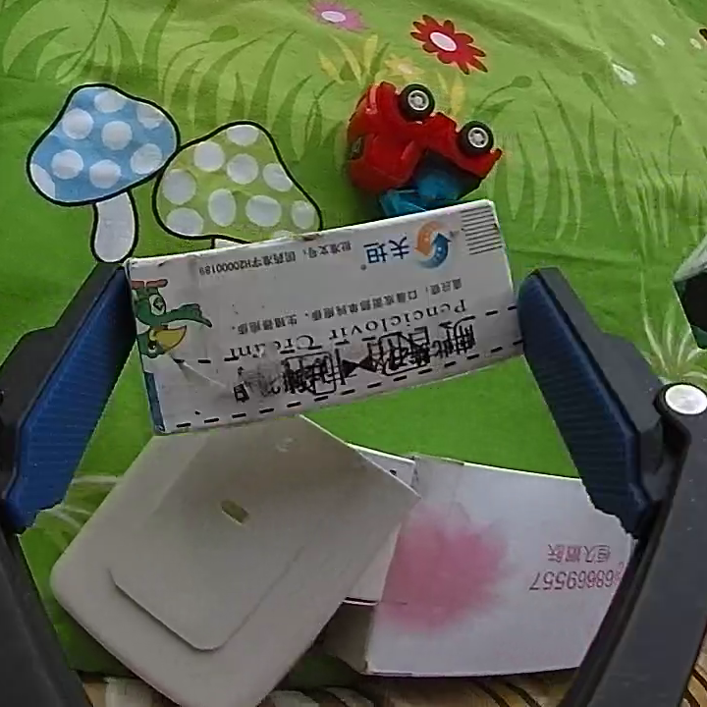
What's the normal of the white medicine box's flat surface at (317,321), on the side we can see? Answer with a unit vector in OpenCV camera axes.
(0.20, 0.08, -0.98)
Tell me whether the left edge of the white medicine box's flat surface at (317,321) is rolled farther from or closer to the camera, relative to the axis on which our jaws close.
Closer
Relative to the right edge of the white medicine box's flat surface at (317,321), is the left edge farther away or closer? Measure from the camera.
Closer
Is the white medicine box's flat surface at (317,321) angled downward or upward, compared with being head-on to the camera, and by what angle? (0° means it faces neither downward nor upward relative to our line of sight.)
2 deg down
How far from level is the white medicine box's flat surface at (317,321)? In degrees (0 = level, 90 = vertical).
20 deg
